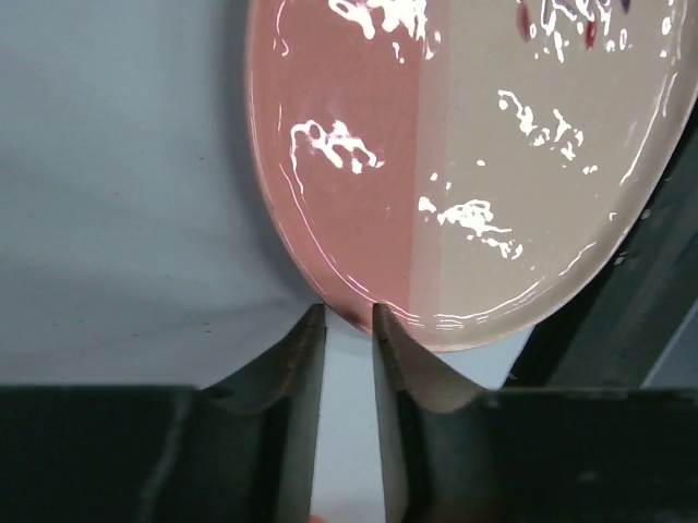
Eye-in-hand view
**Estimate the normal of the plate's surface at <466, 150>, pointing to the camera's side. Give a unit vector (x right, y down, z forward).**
(0.45, 0.32, -0.83)

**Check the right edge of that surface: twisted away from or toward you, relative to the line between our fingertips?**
Away.

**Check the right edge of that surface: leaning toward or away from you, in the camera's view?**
Away.

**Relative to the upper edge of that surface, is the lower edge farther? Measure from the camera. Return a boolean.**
True

